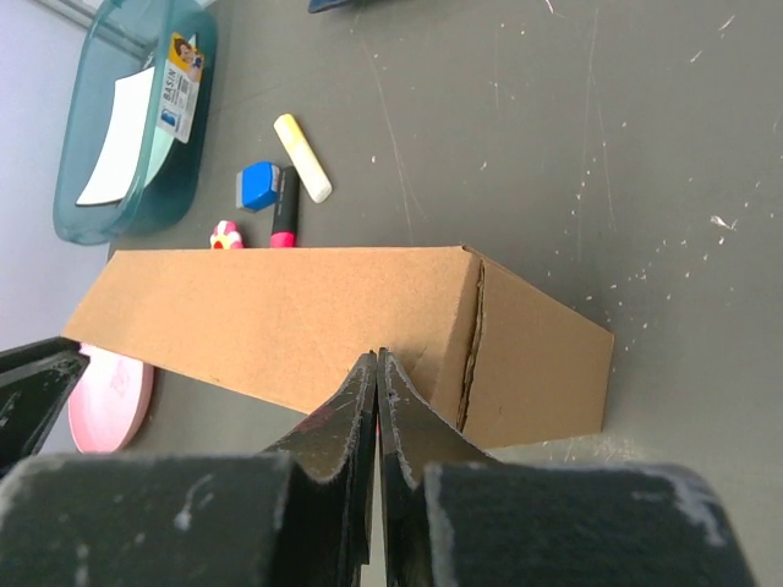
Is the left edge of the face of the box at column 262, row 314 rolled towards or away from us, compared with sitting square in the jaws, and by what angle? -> 34° away
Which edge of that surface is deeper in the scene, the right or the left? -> left
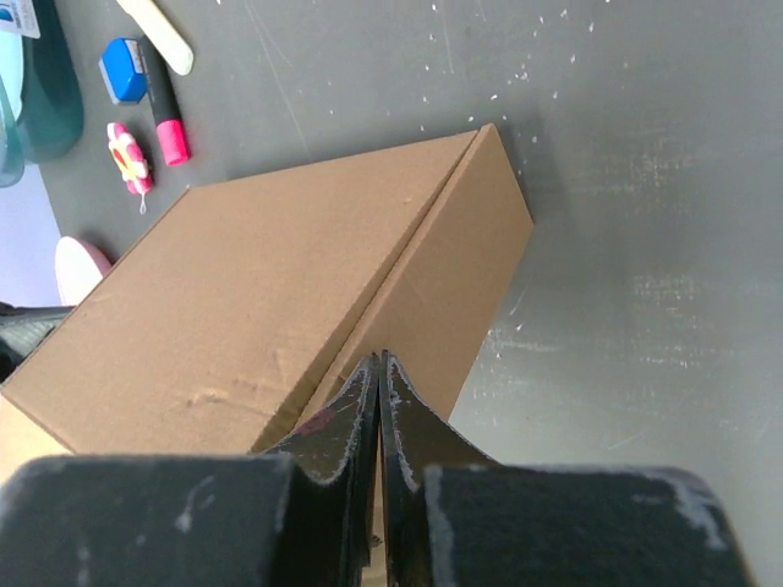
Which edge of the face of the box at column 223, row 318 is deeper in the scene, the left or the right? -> left
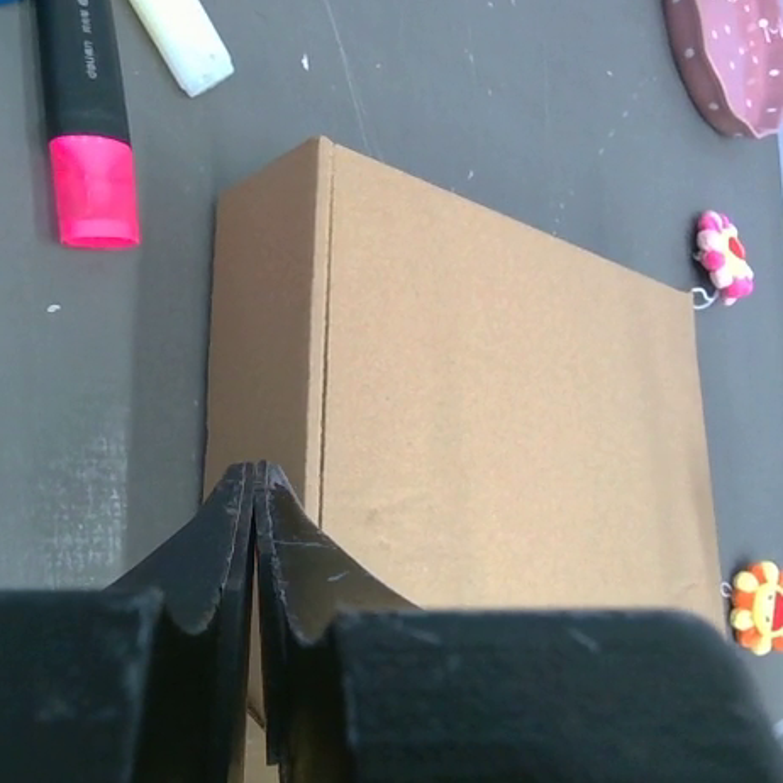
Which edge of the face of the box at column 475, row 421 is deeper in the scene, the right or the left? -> right
